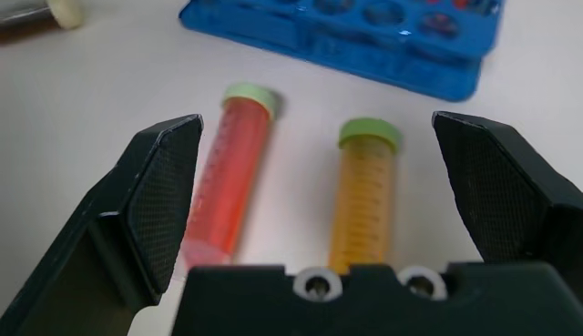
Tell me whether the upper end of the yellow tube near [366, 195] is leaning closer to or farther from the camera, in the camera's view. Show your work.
Ends: upper [375, 118]; lower [357, 277]
Axis, lower to upper (right, down, forward): [0.20, -0.90, 0.38]
Result: farther from the camera
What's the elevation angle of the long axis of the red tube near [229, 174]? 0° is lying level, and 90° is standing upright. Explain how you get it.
Ends: upper [257, 86]; lower [199, 270]
Axis, lower to upper (right, down, forward): [0.21, -0.90, 0.39]
Up: [-0.05, -0.44, -0.89]
Result: 2°
